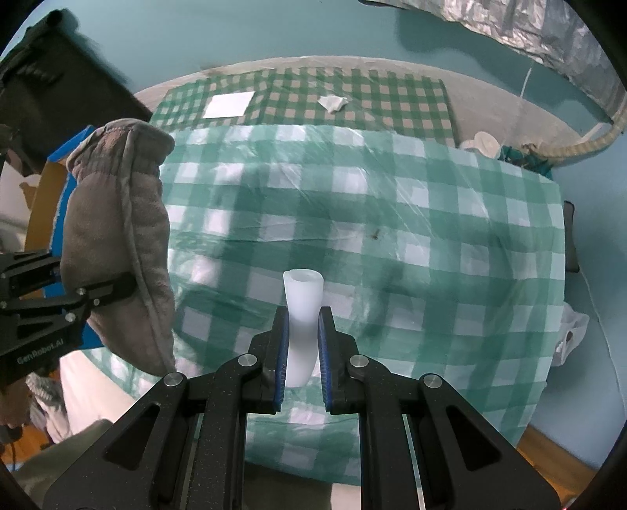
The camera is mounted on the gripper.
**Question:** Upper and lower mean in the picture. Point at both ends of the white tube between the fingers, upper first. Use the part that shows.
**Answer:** (305,269) and (300,388)

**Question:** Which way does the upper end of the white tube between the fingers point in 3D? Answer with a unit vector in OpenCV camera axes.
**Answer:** [0.05, -0.95, -0.30]

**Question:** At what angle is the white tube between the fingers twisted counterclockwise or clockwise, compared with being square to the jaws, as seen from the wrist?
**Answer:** 2° clockwise

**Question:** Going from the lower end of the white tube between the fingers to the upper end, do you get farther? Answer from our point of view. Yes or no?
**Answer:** no

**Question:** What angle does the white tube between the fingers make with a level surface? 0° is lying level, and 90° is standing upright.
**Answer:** 26°

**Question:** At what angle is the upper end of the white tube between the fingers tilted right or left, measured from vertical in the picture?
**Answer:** 3° right

